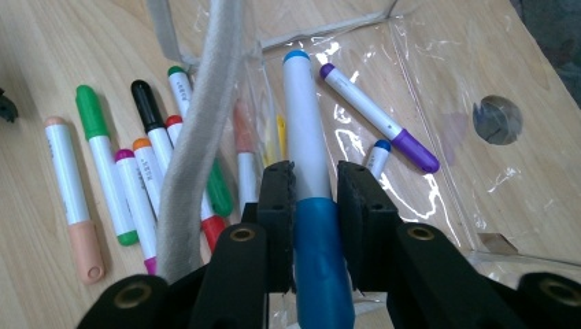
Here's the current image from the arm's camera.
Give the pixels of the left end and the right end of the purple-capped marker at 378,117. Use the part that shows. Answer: 322,66 and 437,171
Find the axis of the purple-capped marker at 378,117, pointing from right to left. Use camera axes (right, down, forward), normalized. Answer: [-0.73, -0.68, 0.06]
